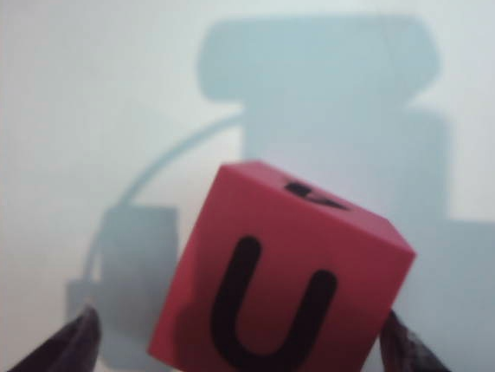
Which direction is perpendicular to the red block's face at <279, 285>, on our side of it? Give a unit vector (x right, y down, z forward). x=-0.18, y=0.09, z=-0.98
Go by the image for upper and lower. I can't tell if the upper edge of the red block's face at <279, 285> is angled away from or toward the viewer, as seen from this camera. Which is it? toward the viewer
